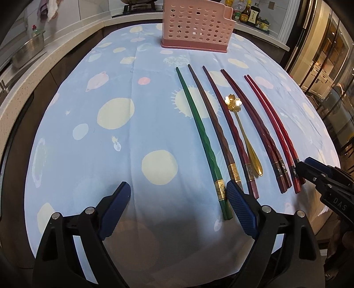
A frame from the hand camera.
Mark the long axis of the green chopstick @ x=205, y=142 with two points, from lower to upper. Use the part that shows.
x=228, y=219 and x=176, y=67
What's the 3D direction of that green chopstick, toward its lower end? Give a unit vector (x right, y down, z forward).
(0.20, 0.85, -0.48)
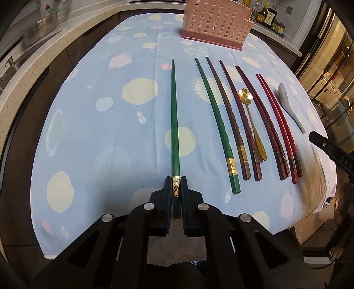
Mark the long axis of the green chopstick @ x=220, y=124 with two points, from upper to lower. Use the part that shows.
x=195, y=58 and x=237, y=193
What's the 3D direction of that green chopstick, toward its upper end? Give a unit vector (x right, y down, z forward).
(-0.11, -0.90, 0.42)
